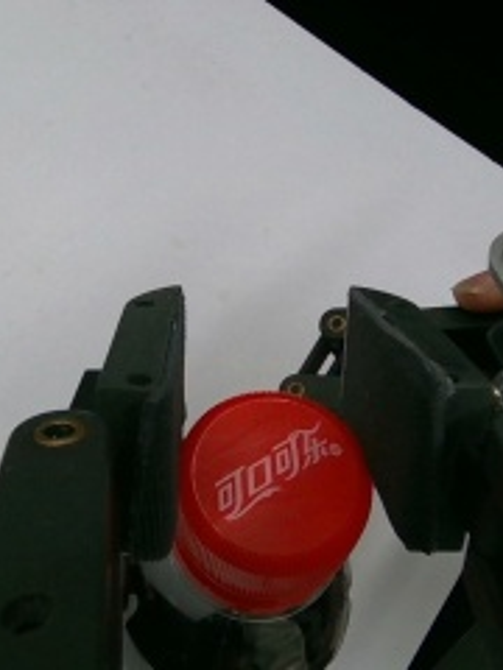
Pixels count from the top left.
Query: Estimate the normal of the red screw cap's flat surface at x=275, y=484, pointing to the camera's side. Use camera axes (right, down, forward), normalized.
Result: x=0.17, y=-0.55, z=-0.82
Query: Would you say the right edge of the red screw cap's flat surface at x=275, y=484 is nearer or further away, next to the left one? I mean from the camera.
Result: further away
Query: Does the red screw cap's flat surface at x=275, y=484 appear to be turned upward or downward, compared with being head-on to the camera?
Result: up
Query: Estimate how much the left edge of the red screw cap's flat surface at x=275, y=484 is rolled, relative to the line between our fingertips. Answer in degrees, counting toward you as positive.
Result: 7
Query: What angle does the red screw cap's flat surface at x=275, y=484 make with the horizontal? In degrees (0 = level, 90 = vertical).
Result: 8 degrees
